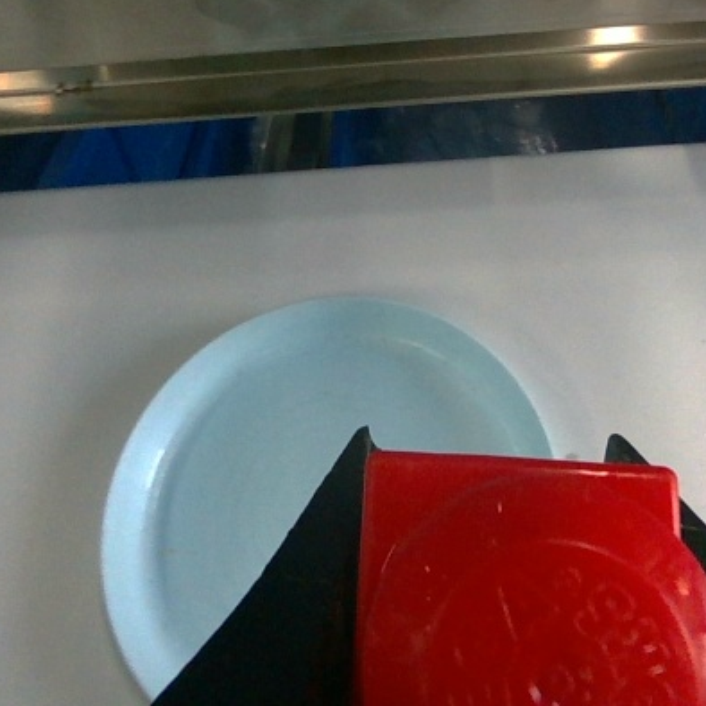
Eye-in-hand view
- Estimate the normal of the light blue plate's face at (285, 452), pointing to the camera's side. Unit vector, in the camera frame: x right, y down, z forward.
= [-0.13, -0.43, -0.89]
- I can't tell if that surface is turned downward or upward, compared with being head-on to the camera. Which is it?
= up
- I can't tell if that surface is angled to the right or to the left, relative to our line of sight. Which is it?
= left
